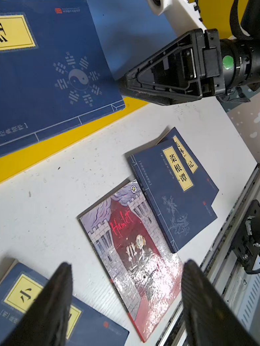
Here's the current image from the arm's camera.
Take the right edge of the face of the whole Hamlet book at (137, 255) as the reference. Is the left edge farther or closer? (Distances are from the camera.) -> closer
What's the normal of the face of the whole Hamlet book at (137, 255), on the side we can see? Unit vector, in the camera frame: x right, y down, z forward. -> (0.53, -0.28, -0.80)
